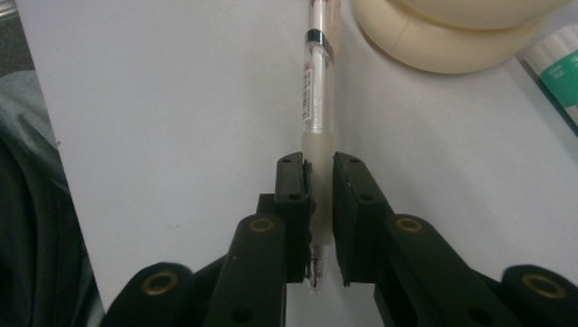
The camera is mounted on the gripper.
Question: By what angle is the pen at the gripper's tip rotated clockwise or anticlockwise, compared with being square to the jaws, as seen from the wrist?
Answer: 1° anticlockwise

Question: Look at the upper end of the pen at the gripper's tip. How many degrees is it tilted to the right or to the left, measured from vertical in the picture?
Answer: 1° left

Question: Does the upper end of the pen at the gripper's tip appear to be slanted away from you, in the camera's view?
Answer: yep

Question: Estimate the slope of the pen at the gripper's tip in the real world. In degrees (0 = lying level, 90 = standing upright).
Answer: 11°

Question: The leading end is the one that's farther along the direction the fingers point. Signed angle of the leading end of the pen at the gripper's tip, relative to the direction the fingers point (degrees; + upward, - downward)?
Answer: 65

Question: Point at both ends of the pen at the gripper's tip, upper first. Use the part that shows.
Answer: [317, 0] and [322, 292]

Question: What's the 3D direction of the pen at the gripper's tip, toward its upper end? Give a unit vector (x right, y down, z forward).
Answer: [-0.01, -0.99, 0.12]

